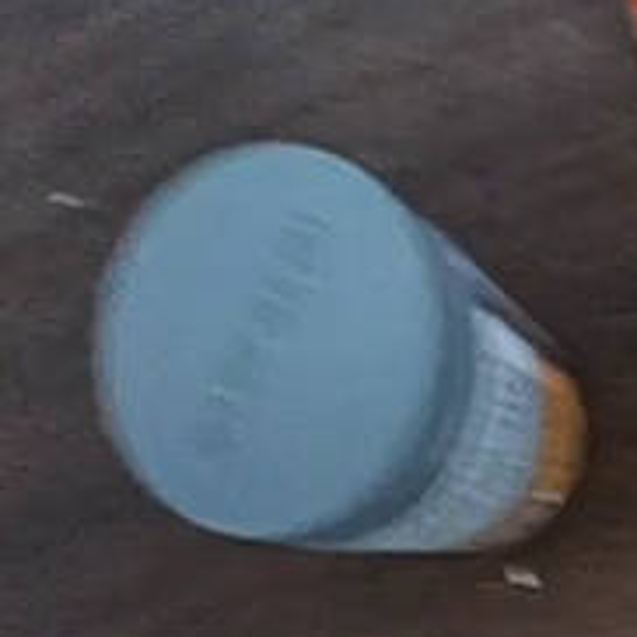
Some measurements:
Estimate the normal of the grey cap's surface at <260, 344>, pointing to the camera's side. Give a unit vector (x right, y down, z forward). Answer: [-0.38, -0.20, -0.90]
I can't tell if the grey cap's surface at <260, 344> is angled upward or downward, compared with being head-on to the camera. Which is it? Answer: Upward.
